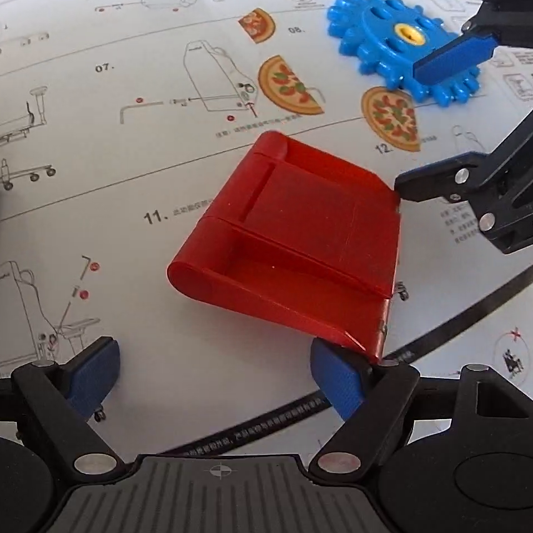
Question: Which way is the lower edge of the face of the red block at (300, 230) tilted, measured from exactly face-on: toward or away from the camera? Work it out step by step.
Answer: Normal (right, down, forward): x=0.27, y=-0.51, z=-0.82
Result: toward the camera

